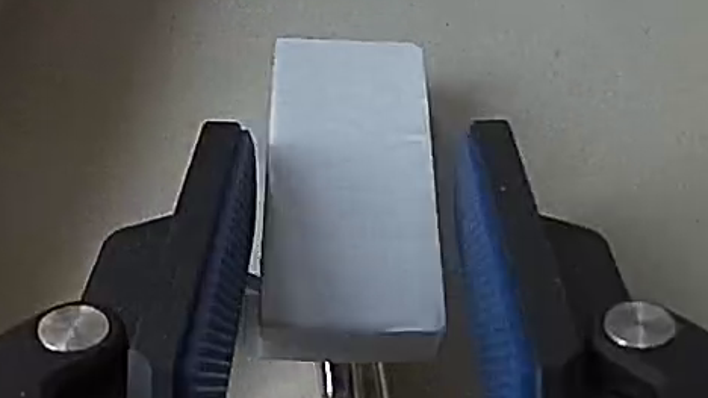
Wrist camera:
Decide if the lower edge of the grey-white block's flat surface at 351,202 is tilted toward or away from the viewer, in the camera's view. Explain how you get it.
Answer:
Normal (right, down, forward): x=0.05, y=-0.50, z=-0.87
Result: toward
